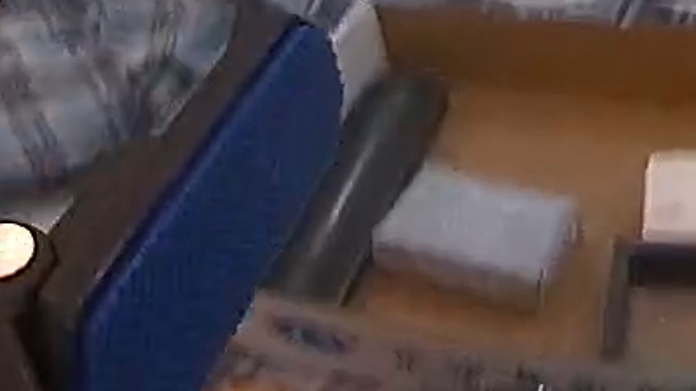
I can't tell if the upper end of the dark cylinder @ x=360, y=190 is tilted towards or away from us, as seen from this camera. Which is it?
Away from us
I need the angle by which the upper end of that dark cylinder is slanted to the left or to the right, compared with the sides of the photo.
To the right by 27°
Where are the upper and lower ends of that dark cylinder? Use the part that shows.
x=423, y=70 and x=300, y=309
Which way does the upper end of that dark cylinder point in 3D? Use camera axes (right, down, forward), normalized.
x=0.37, y=-0.67, z=0.65
